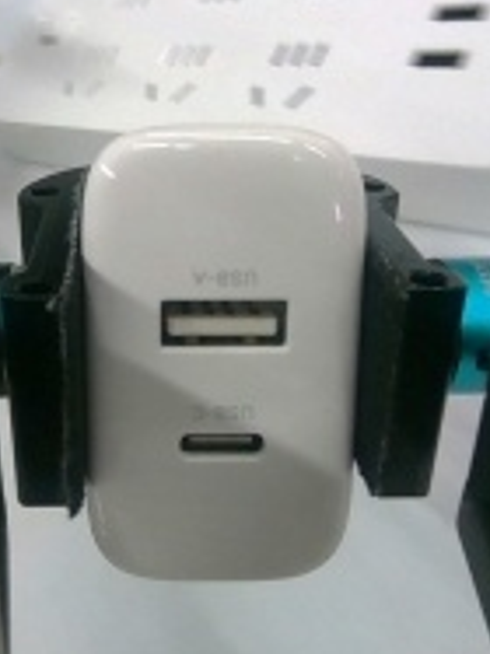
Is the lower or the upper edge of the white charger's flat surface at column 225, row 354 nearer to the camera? the upper edge
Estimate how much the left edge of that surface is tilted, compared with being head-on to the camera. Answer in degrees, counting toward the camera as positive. 3
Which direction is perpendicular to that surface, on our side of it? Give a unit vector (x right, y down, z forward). (0.07, 0.28, -0.96)
